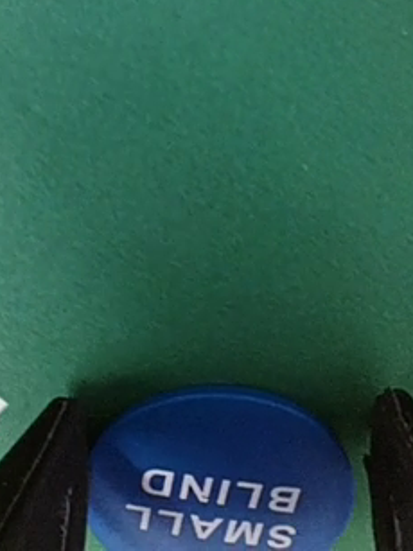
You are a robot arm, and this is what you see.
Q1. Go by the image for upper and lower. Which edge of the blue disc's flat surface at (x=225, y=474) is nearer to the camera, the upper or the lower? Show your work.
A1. Normal (right, down, forward): (-0.02, 0.10, -1.00)
Result: the upper edge

